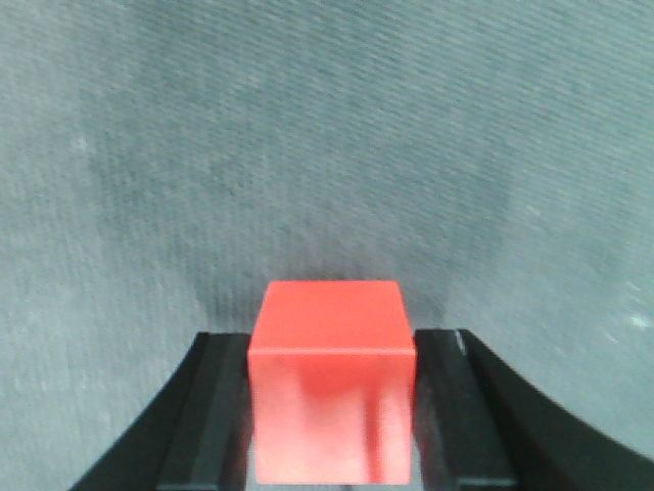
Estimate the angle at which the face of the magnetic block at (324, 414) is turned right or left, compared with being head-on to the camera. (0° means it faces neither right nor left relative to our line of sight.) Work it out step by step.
Normal (right, down, forward): [0.00, 0.34, -0.94]
Result: 0°
